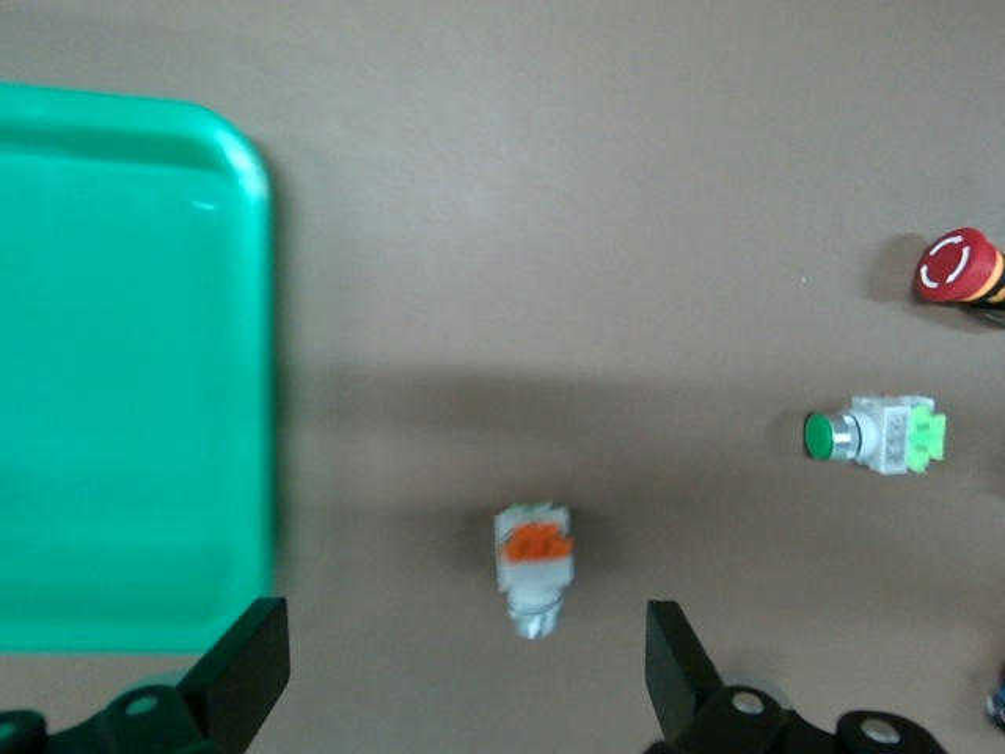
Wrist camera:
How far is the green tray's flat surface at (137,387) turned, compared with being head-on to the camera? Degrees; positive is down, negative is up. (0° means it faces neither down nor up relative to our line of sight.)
14
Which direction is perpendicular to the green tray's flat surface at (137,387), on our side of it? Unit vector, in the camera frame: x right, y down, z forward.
(0.04, 0.20, -0.98)
